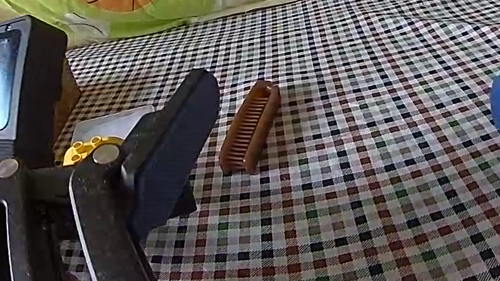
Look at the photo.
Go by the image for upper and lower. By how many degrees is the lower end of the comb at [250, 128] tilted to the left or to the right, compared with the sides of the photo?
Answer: 25 degrees left.
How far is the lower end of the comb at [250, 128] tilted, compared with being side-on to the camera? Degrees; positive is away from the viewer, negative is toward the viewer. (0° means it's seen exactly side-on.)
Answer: -45
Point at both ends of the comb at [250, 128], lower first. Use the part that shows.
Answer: [229, 175] and [272, 81]
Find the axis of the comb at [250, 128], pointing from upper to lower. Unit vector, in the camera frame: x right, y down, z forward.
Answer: [-0.30, 0.68, -0.67]
